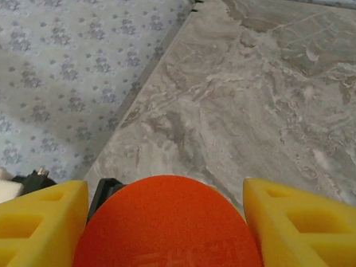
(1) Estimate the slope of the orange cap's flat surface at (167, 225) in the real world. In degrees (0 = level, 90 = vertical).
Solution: 34 degrees
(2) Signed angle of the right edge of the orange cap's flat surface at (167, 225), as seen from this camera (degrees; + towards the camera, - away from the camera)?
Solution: 3
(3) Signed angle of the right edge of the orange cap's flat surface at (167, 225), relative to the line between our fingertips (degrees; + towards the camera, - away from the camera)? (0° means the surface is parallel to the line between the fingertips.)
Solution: 3
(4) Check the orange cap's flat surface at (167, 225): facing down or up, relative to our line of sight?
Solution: Up
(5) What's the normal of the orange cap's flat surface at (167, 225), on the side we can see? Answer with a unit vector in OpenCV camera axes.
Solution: x=-0.03, y=-0.53, z=-0.85
